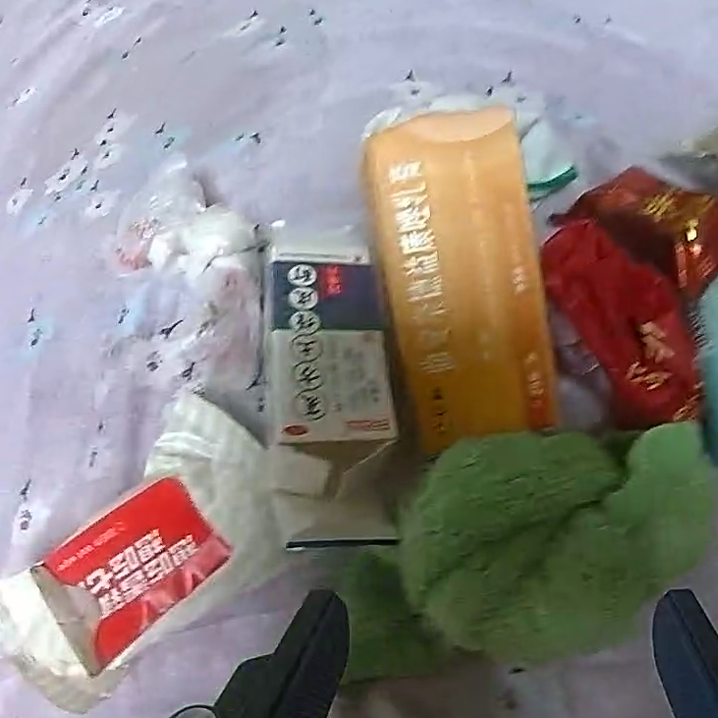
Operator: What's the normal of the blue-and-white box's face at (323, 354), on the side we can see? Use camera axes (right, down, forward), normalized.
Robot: (0.18, -0.56, -0.81)
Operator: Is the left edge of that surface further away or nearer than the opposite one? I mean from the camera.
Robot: nearer
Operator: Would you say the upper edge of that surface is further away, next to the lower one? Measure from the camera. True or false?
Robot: true
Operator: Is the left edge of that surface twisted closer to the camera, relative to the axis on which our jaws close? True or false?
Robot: true
